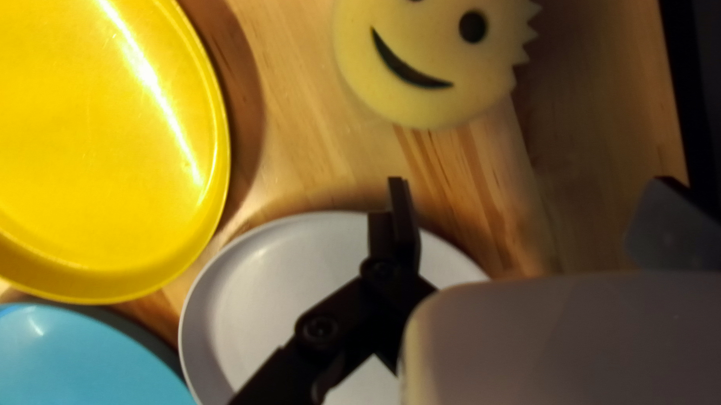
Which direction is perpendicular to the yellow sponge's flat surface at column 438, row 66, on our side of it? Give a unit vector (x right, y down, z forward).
[-0.02, 0.33, -0.95]

